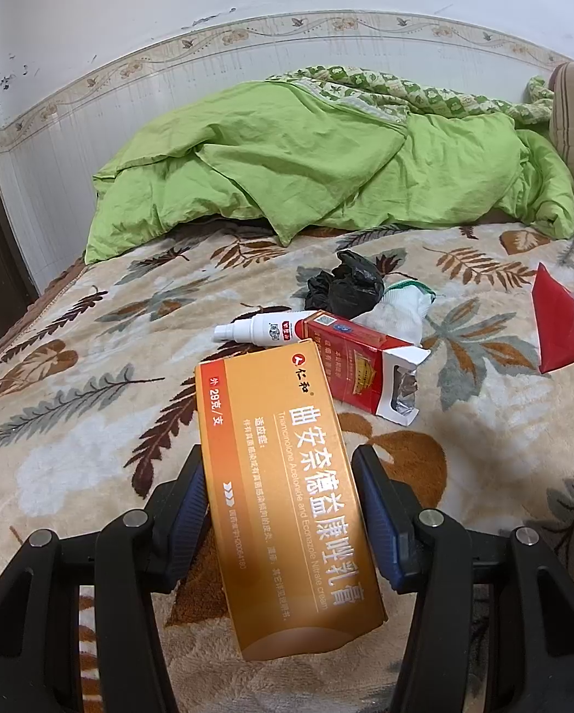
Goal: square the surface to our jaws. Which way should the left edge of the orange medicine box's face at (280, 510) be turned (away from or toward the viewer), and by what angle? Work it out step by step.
Normal (right, down, forward): x=-0.02, y=-0.54, z=-0.84
Line between the fingertips: x=1.00, y=0.01, z=0.02
Result: turn it 3 degrees toward the viewer

